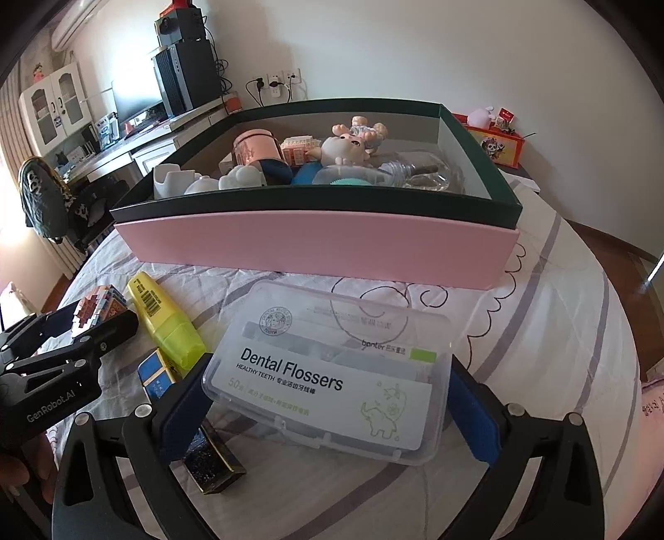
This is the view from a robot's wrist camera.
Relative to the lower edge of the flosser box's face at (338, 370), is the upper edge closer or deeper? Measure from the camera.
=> deeper
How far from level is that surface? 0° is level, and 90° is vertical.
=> 5°
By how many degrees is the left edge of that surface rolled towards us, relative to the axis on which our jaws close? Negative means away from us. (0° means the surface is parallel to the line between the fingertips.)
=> -3
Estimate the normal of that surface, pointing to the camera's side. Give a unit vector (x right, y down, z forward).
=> x=-0.03, y=-0.63, z=-0.78
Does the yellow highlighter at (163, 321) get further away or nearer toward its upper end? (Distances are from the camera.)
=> further away
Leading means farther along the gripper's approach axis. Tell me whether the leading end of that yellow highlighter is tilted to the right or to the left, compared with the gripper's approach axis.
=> left
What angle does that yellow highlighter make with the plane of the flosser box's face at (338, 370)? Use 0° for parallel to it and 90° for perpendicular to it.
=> 6°
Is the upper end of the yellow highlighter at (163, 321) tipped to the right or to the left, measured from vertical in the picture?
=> left
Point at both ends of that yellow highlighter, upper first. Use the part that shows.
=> (134, 275) and (196, 364)
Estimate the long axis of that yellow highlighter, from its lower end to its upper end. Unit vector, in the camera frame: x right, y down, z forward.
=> x=-0.80, y=-0.38, z=0.47
